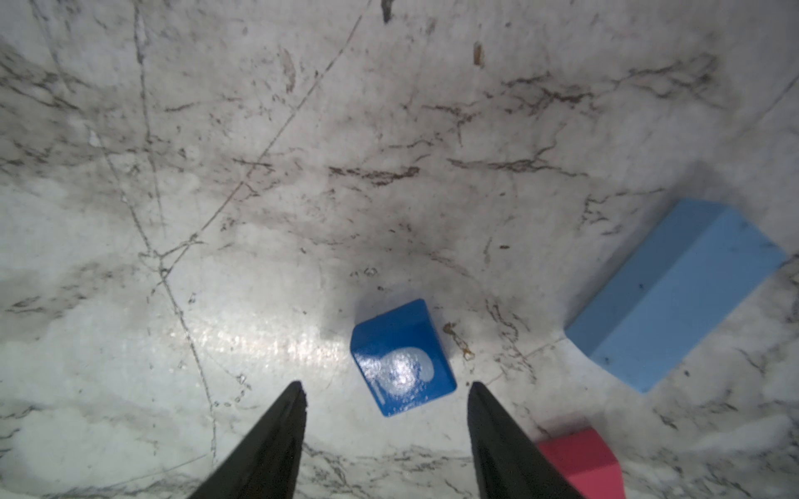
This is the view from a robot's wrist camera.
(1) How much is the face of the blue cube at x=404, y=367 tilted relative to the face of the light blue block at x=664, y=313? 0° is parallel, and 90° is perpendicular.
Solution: 2°
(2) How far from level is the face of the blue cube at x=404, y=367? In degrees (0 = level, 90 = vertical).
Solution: 2°
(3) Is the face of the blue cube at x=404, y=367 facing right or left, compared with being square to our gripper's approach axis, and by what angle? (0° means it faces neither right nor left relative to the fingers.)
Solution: 1° left
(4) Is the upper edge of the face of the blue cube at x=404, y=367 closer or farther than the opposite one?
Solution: closer
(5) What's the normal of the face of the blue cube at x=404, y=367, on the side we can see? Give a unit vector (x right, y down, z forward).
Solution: [0.03, 0.28, -0.96]
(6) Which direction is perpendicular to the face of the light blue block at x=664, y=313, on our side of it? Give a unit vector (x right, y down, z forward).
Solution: [0.04, 0.31, -0.95]
